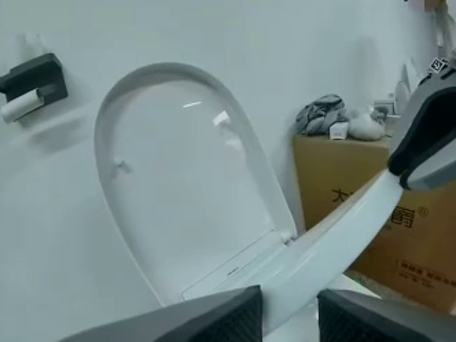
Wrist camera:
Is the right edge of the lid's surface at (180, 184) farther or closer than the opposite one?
Farther
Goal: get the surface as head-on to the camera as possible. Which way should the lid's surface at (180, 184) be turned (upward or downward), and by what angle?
Turn it 3 deg up
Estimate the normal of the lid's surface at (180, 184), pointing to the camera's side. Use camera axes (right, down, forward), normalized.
x=0.40, y=-0.01, z=-0.91
